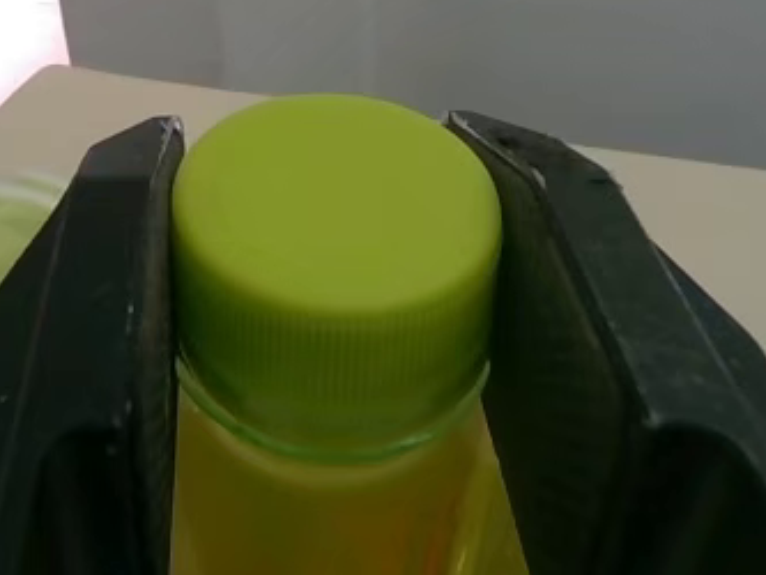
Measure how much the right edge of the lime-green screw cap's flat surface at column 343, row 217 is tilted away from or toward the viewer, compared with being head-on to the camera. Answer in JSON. {"direction": "away", "degrees": 5}
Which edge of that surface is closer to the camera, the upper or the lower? The lower edge
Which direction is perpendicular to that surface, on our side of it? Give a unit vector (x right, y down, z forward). x=0.09, y=-0.67, z=-0.74
